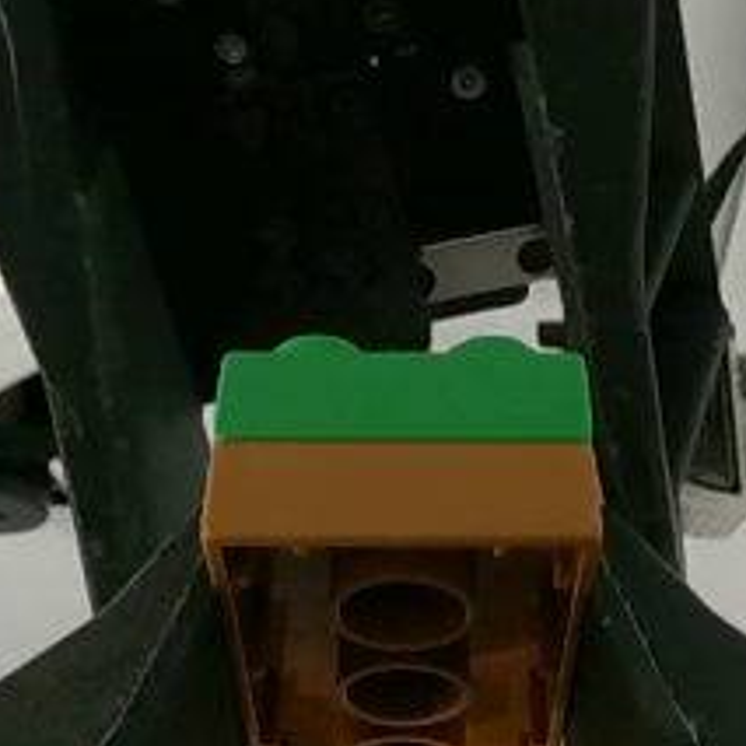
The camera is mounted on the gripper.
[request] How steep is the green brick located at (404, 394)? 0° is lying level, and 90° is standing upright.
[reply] 86°
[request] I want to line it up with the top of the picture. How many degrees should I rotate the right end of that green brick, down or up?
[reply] turn it up by 1°
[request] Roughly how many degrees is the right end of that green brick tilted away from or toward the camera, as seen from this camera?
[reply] toward the camera by 1°
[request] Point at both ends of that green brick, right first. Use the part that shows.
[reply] (590, 396) and (218, 392)
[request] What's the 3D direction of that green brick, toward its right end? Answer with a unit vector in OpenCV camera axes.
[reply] (1.00, 0.01, -0.04)
